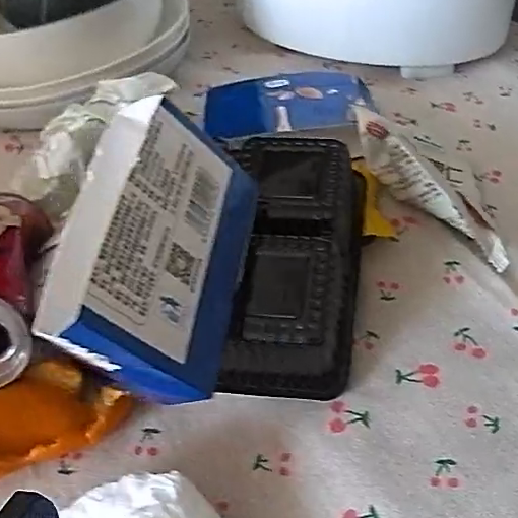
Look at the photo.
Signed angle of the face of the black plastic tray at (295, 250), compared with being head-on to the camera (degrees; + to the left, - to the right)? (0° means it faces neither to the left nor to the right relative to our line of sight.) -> 2
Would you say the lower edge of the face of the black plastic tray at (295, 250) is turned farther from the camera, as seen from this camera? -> No.
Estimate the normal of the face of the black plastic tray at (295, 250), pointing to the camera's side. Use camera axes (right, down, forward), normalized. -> x=-0.08, y=-0.56, z=-0.82
